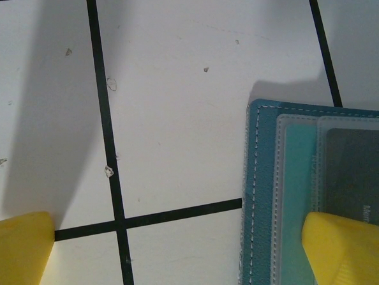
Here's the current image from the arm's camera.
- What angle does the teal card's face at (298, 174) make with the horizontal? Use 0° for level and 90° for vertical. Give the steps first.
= Normal (right, down, forward): [0.02, -0.12, -0.99]
Up: [0.13, -0.08, -0.99]
Result: 7 degrees
